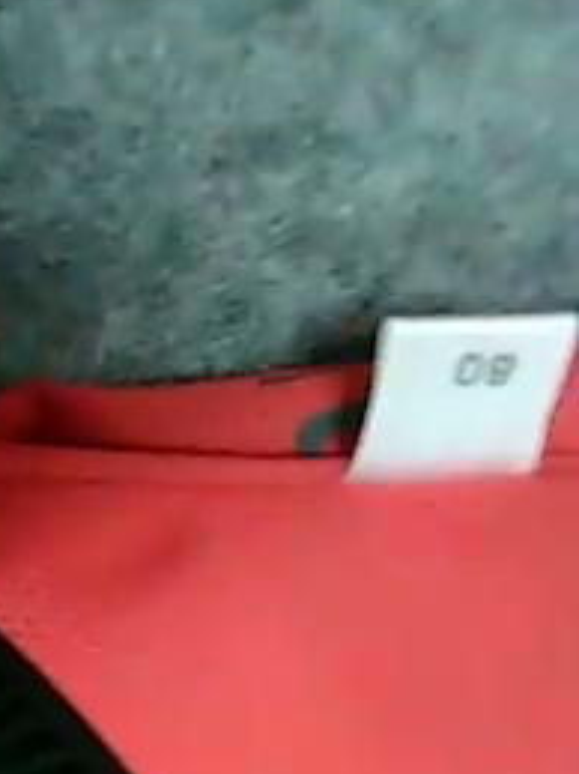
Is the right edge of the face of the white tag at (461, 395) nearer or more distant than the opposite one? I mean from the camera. more distant
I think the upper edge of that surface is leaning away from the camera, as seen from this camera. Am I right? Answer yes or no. no
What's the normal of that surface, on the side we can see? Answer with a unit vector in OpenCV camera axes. x=0.34, y=0.43, z=-0.84
